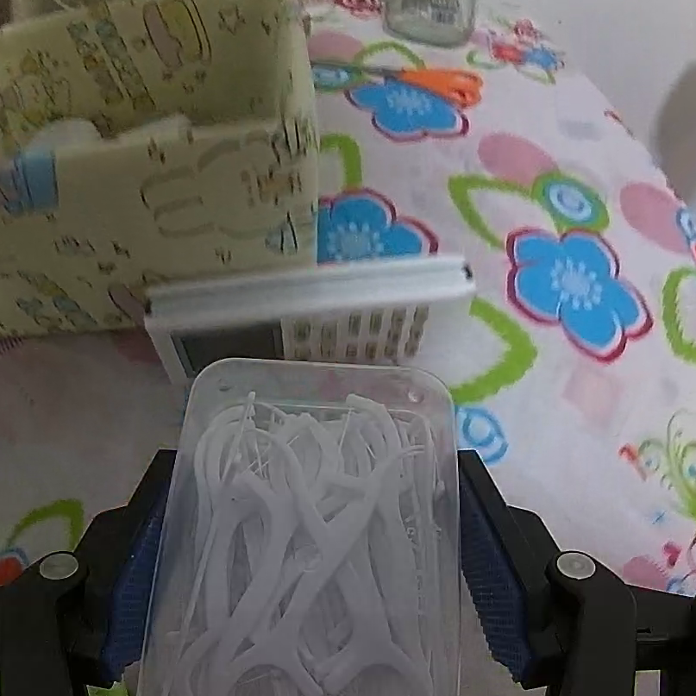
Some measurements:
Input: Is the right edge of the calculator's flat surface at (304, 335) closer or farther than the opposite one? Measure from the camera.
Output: farther
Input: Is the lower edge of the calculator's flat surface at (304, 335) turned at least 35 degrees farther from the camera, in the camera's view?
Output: yes
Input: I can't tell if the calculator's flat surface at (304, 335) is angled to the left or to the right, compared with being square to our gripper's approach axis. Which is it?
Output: to the right
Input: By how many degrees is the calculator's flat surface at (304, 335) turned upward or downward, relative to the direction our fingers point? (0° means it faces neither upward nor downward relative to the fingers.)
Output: 40 degrees downward
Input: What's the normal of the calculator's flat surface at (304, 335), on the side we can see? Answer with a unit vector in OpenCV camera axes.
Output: [0.16, 0.83, -0.53]
